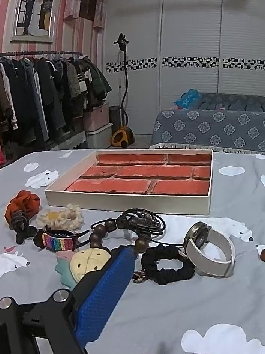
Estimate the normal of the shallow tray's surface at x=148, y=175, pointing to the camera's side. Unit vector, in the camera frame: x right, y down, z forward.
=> x=-0.14, y=-0.90, z=-0.41
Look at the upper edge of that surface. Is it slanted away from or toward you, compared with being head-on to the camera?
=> away
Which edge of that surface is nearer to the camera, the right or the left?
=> right
